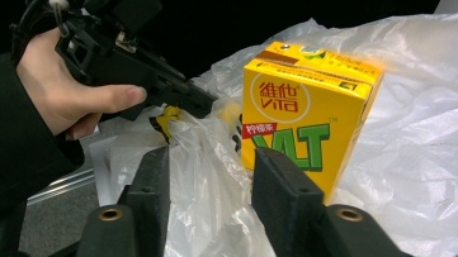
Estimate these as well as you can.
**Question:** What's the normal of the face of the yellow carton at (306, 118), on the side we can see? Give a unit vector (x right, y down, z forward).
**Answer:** (-0.52, 0.54, -0.66)

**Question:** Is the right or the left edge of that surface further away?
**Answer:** Left.

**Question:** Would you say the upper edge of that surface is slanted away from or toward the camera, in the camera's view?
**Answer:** Toward.

